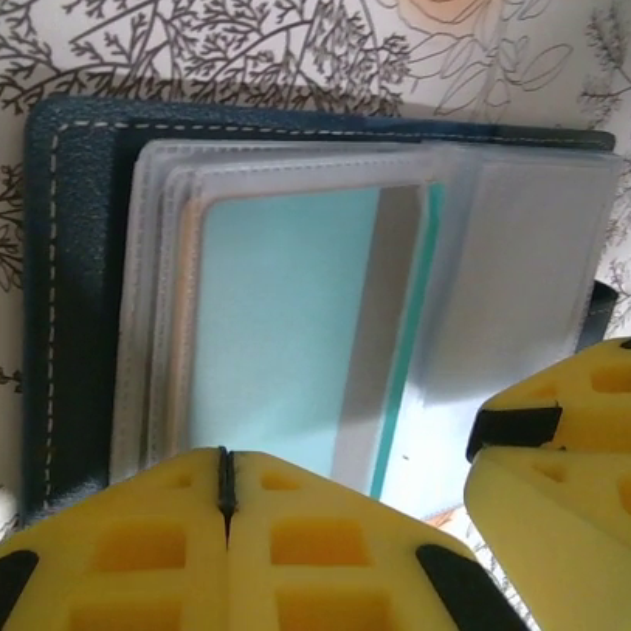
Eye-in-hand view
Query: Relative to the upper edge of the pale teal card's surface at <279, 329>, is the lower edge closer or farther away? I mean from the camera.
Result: Farther away
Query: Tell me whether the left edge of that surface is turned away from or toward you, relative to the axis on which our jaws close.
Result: Toward me
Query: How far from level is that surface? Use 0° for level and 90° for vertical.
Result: 0°
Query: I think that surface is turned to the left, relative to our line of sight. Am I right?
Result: No
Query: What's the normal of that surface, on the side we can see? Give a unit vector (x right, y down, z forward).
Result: (0.67, 0.39, -0.63)
